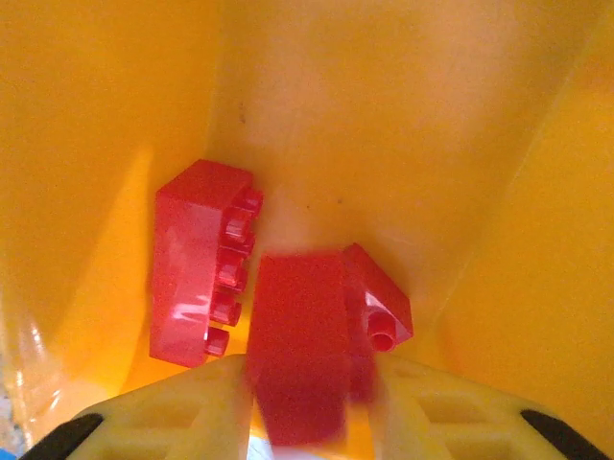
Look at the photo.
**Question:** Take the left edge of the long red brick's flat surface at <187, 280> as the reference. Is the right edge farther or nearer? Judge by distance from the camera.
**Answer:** nearer

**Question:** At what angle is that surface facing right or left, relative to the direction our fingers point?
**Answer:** 9 deg left

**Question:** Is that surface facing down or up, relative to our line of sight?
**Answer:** down

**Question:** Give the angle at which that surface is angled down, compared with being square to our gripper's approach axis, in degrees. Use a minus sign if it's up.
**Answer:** 0

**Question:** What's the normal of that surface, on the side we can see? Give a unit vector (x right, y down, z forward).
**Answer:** x=-0.15, y=0.44, z=-0.89

